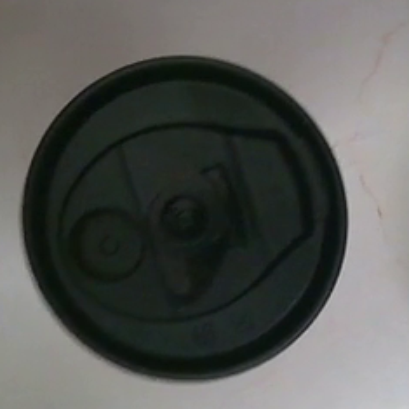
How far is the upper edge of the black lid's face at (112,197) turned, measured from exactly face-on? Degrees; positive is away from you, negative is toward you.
2

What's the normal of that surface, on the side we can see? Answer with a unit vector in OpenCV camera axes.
(-0.02, -0.03, -1.00)

